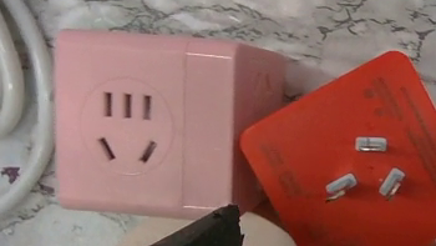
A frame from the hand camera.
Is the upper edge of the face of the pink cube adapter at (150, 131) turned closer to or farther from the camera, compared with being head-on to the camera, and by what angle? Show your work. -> Normal (right, down, forward): x=-0.34, y=0.06, z=-0.94
Result: 5° closer to the camera.
